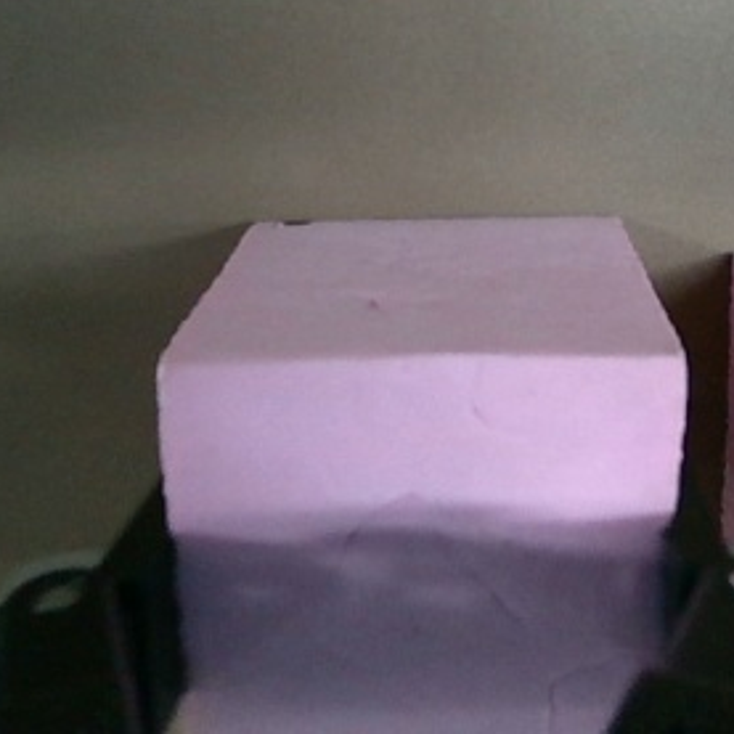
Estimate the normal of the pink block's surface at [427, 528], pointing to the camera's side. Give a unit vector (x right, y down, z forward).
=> x=-0.09, y=0.40, z=-0.91
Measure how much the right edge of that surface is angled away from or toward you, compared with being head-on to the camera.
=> 2 deg toward
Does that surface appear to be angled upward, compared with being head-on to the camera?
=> no
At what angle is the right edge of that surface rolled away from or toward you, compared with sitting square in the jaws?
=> 1 deg away
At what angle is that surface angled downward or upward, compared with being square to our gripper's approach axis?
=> 3 deg down
